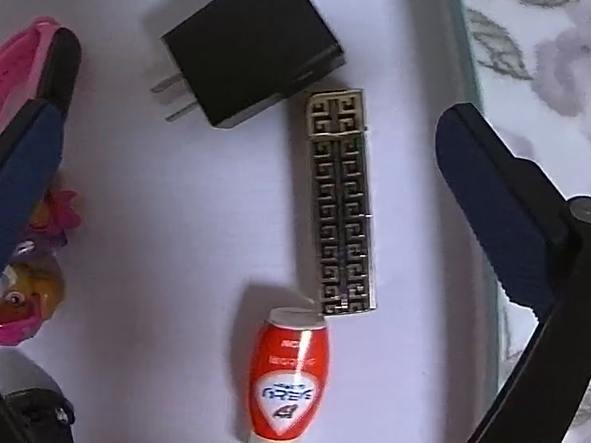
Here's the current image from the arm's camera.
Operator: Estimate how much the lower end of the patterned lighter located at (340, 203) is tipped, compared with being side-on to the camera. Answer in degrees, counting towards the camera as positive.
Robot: -7
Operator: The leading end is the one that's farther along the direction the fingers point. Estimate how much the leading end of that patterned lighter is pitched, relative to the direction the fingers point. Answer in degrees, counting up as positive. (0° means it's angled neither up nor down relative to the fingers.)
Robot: 53
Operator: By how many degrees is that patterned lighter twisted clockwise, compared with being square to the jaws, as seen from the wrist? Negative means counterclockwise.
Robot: -5
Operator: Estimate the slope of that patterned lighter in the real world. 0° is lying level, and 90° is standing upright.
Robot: 0°
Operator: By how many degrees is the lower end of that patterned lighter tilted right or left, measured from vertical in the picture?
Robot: 5° right
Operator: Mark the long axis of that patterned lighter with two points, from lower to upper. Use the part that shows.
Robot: (347, 314) and (329, 91)
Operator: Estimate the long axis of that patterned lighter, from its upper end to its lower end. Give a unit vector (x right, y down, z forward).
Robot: x=0.08, y=0.99, z=0.14
